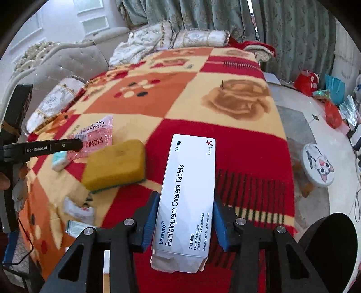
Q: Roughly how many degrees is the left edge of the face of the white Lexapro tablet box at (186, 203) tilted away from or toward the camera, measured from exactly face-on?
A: 2° away from the camera.
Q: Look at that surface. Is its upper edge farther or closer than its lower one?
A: Farther.
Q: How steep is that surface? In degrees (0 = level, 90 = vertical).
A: 6°.
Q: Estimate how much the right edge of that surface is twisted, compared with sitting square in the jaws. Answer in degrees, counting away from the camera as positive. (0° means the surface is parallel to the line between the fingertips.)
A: -5
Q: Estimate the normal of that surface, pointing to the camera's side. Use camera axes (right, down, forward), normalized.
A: x=-0.08, y=-0.59, z=-0.80
